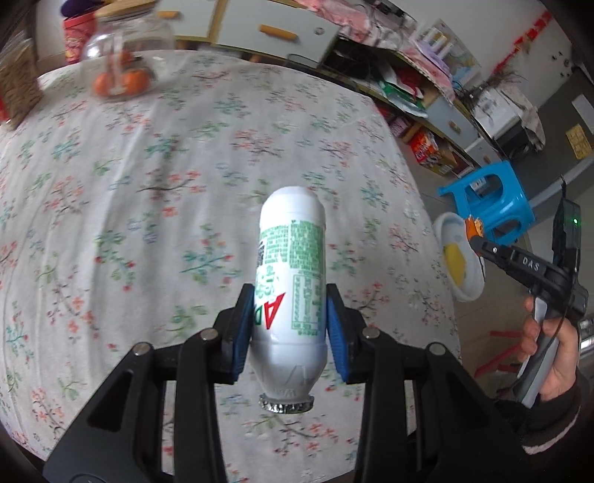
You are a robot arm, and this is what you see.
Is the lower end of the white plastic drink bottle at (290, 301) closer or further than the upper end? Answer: closer
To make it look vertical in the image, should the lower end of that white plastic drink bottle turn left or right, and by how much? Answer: turn it 2° right
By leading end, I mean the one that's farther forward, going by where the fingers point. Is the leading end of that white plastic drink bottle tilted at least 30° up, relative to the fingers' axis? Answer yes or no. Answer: yes
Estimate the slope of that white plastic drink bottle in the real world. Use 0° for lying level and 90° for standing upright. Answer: 1°
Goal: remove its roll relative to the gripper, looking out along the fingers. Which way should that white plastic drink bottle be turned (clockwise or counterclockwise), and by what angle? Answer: turn it 3° counterclockwise
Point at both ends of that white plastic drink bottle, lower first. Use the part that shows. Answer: (285, 413) and (294, 186)
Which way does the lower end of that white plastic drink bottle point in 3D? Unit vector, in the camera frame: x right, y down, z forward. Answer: [-0.03, 0.92, -0.38]
